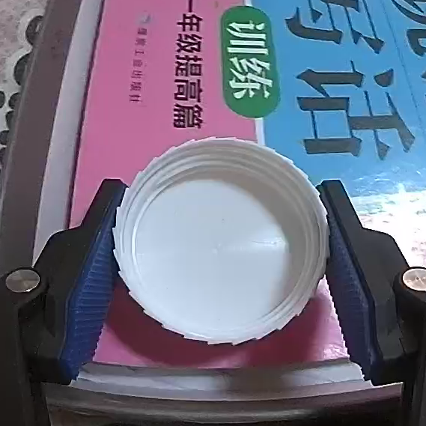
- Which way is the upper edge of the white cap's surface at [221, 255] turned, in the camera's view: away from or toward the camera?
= away from the camera
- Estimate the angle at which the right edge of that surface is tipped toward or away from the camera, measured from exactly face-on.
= away from the camera by 2°
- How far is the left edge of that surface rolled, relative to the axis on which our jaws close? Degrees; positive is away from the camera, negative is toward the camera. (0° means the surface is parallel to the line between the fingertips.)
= -2
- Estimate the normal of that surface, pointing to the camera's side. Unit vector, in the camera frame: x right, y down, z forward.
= x=0.02, y=-0.30, z=-0.96
